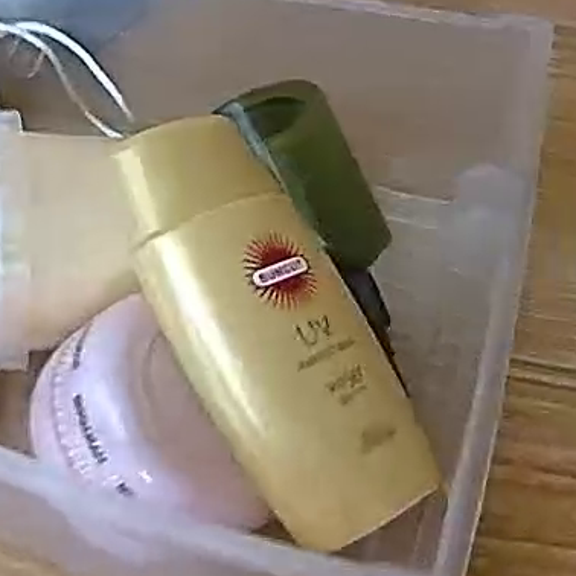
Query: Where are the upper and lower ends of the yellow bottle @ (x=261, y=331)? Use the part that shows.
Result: (x=149, y=129) and (x=376, y=529)
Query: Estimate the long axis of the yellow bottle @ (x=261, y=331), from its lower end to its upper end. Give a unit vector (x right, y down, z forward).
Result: (-0.49, -0.86, 0.15)
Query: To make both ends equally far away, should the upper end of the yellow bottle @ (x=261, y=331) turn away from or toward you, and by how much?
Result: Turn it toward me by 7°
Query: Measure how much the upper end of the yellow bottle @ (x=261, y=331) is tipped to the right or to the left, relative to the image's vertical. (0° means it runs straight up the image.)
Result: Left by 30°
